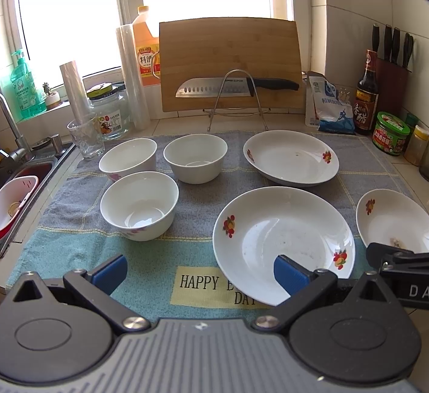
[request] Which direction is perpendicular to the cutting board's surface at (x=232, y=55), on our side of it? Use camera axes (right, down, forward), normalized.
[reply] x=-0.02, y=0.32, z=-0.95
